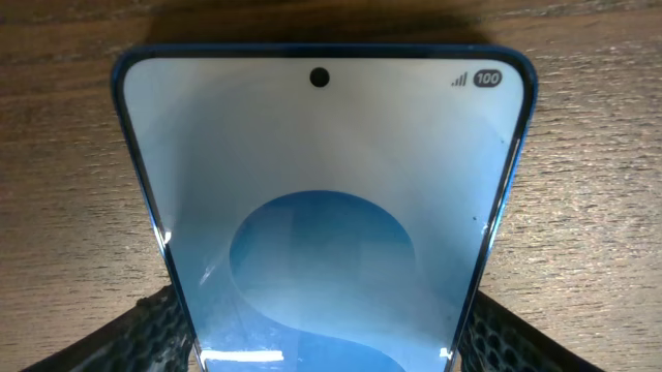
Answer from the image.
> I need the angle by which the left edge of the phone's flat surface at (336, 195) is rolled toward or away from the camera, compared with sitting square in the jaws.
1° away.
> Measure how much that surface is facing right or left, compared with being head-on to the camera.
1° left.
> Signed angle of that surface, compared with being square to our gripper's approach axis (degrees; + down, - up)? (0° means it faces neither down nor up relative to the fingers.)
4
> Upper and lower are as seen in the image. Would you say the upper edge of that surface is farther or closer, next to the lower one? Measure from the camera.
Closer.
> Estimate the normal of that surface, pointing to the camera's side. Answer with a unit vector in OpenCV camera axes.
(-0.02, 0.50, -0.86)
